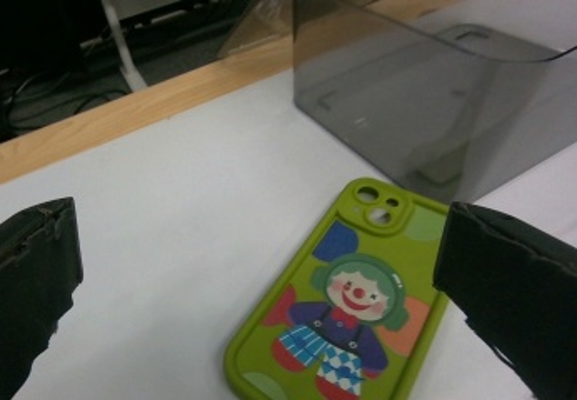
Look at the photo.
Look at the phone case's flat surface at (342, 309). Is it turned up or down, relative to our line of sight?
Up.
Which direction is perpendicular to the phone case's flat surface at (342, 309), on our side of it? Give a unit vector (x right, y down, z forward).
x=0.01, y=-0.65, z=-0.76
